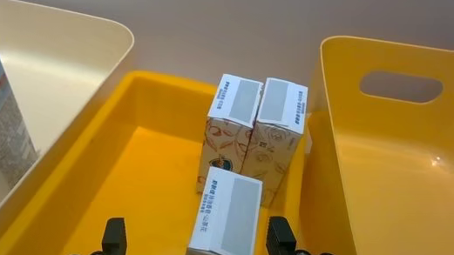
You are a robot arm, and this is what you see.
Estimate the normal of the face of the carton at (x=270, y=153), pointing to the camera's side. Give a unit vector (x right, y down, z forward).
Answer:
[-0.22, 0.63, -0.74]
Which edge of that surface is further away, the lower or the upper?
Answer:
Lower
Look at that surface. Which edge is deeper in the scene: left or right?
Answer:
Left
